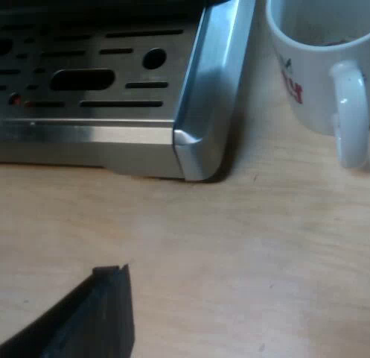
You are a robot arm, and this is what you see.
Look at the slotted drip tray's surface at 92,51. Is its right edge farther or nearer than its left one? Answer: Nearer.
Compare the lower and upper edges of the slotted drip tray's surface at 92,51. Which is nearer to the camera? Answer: The lower edge.
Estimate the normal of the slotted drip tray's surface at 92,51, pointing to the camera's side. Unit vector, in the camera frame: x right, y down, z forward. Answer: x=-0.36, y=-0.44, z=-0.82
